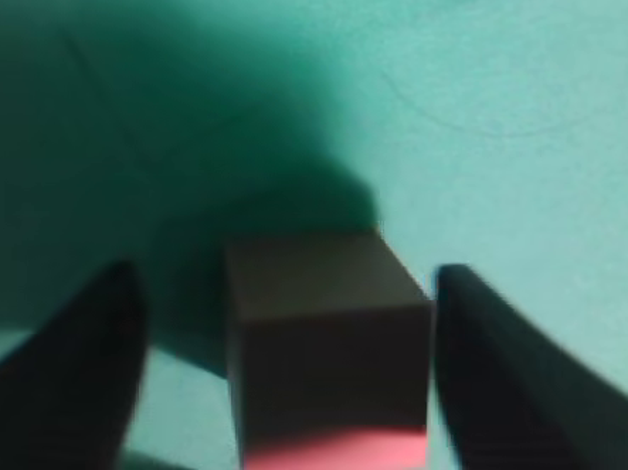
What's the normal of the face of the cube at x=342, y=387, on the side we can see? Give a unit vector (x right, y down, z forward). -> (0.19, 0.34, -0.92)
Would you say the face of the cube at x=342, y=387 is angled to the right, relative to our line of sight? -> yes
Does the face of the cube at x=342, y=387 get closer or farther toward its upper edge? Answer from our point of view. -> closer
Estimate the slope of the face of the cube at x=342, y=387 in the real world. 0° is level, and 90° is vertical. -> 2°
